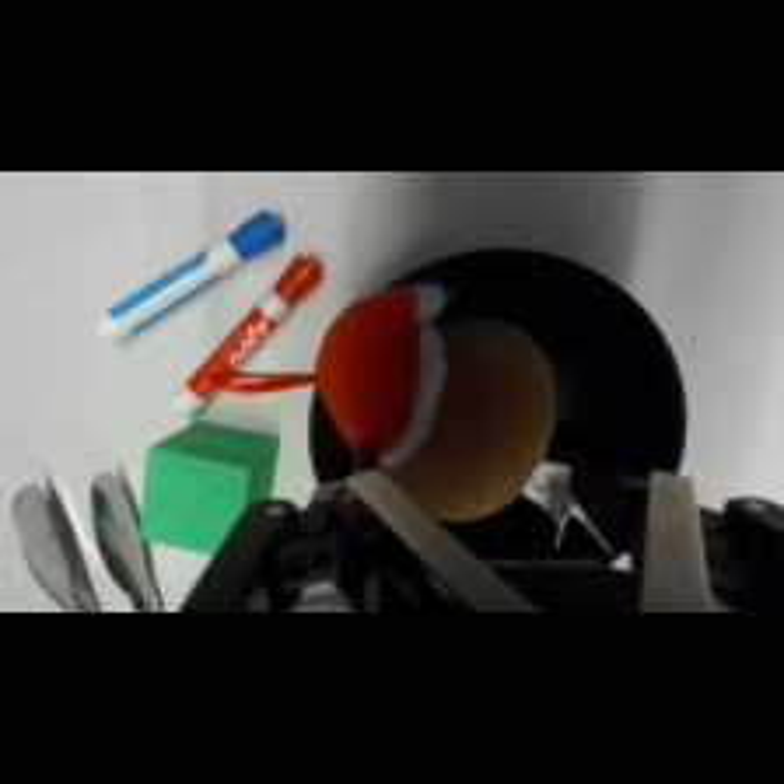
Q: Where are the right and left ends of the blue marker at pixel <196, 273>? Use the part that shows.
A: <282, 218> and <102, 333>
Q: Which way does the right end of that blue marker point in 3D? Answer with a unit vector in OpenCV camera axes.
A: (0.87, -0.47, -0.13)
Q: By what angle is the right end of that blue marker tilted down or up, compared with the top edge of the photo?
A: up by 32°
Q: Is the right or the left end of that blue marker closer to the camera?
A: right
